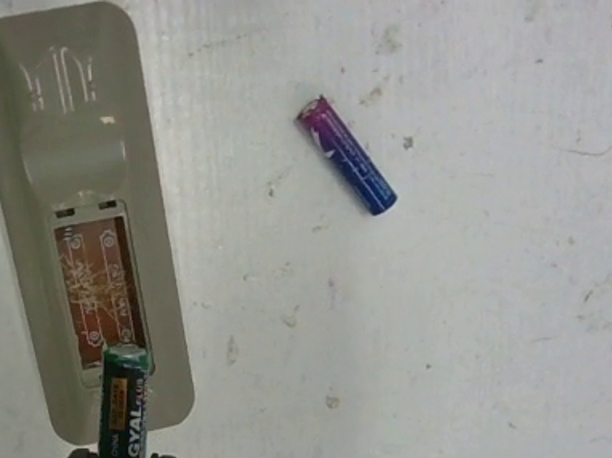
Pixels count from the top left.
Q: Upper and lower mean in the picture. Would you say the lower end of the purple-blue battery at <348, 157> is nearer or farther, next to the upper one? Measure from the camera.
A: farther
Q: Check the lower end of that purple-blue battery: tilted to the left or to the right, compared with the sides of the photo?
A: right
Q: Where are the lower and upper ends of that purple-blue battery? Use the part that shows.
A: <386, 209> and <309, 104>
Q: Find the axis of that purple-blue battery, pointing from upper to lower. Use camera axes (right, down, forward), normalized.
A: [0.59, 0.75, 0.28]
